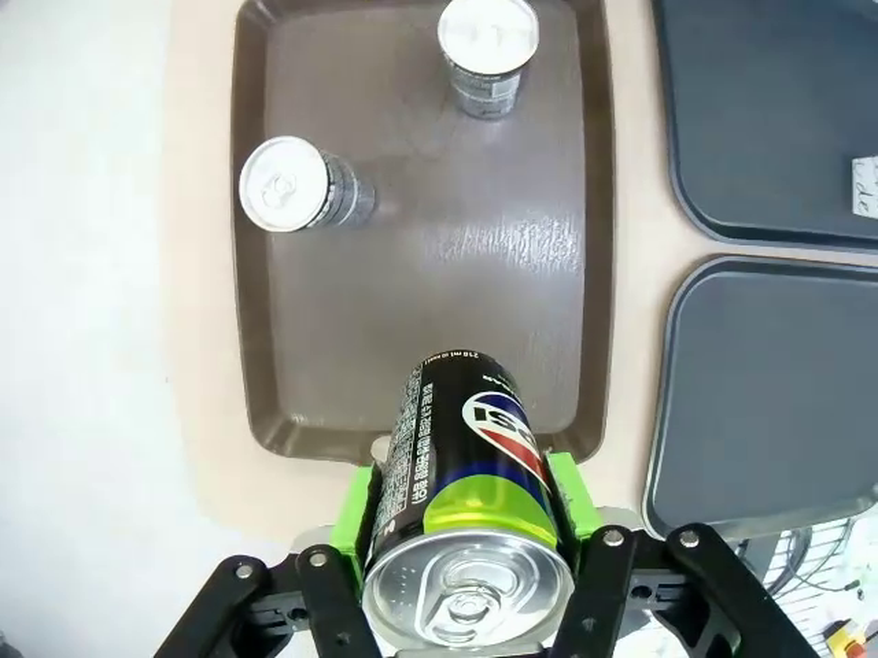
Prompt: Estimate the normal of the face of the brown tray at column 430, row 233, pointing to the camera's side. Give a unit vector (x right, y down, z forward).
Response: x=-0.08, y=0.21, z=-0.97

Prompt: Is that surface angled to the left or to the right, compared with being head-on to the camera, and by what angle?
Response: 6° left

